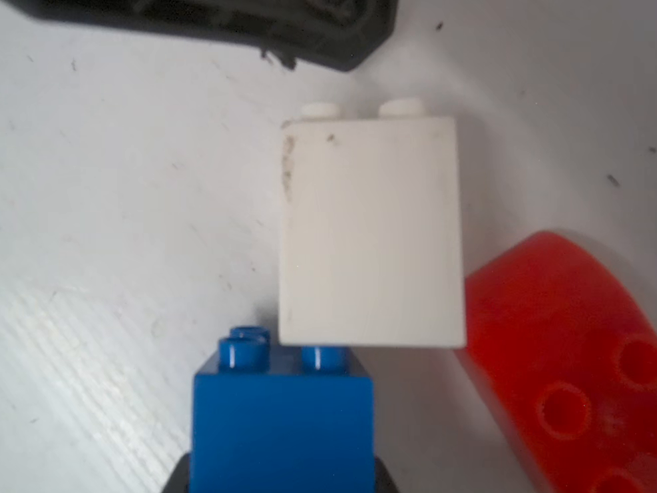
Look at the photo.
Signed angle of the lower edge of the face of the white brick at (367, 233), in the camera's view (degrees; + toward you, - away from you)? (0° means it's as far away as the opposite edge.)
5
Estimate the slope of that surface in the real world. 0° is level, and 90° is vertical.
1°
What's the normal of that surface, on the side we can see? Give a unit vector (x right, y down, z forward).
x=0.02, y=-0.07, z=-1.00
